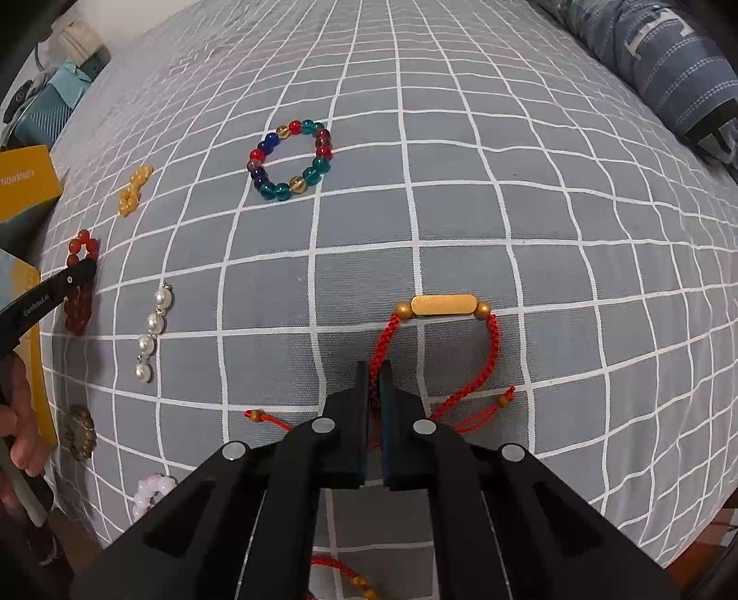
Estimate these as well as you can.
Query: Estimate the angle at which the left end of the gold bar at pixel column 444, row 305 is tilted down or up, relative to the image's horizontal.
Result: 0 deg
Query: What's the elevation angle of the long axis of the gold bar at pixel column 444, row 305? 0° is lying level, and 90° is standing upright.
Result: 4 deg
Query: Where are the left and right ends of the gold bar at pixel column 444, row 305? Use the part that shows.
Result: column 410, row 305 and column 477, row 304
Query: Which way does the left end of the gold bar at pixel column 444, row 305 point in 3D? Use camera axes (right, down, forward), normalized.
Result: (-1.00, 0.01, 0.01)
